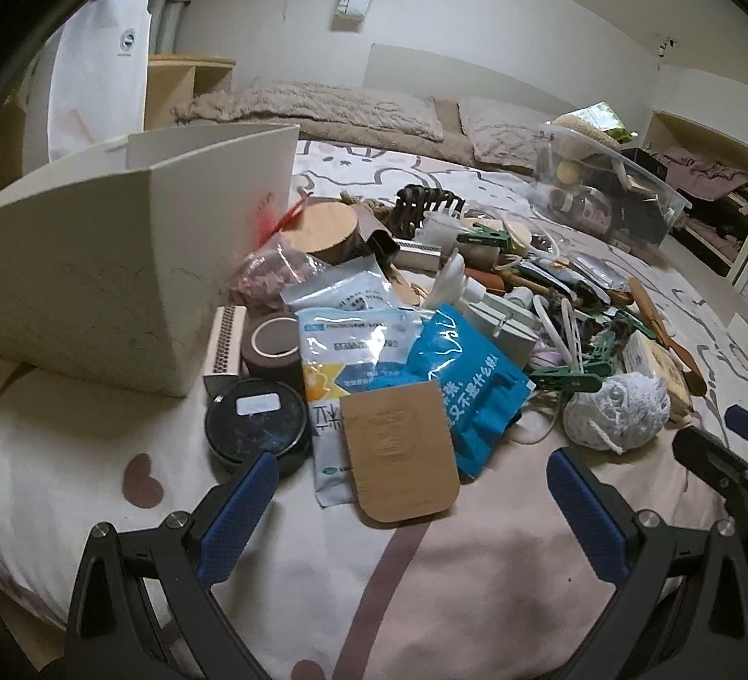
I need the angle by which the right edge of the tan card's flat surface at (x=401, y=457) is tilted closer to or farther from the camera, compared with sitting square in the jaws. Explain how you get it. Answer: Normal (right, down, forward): x=0.04, y=-0.30, z=-0.95
Line between the fingertips: x=1.00, y=0.00, z=-0.10
Result: Farther from the camera by 8 degrees
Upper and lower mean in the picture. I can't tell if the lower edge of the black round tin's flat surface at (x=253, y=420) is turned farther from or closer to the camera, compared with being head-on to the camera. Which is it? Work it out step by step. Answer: Normal (right, down, forward): x=0.10, y=-0.70, z=-0.70
Result: Closer to the camera
